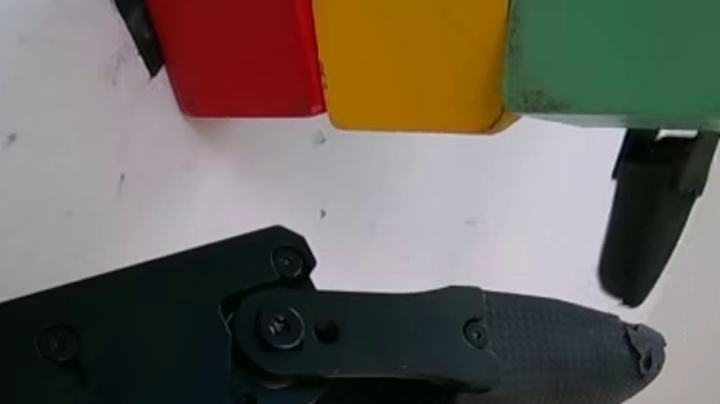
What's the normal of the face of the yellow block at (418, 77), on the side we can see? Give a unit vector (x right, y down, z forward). x=-0.38, y=0.37, z=-0.85
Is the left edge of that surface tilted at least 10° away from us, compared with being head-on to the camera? Yes
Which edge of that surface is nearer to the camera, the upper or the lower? Upper
